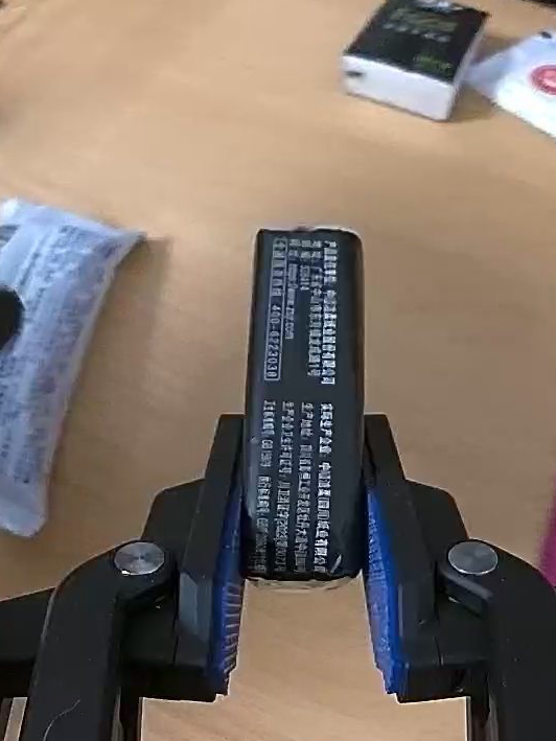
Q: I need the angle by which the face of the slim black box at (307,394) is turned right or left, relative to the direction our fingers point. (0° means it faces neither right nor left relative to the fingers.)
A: 0 degrees
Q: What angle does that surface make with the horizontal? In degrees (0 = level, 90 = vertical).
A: 5 degrees
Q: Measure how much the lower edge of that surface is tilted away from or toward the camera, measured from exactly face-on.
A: Toward by 18 degrees
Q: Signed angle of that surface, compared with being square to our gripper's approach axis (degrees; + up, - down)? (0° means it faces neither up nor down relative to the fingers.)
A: 44
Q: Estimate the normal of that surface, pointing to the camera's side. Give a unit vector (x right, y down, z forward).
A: (-0.02, -0.34, -0.94)
